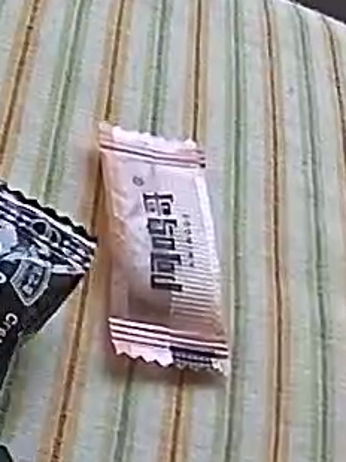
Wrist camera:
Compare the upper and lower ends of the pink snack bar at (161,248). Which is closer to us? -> the lower end
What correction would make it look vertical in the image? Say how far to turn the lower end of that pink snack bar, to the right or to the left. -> turn it to the left by 5°
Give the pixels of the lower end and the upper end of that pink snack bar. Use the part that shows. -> (169,377) and (148,120)
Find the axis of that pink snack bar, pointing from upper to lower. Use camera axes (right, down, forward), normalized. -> x=0.08, y=0.82, z=-0.57
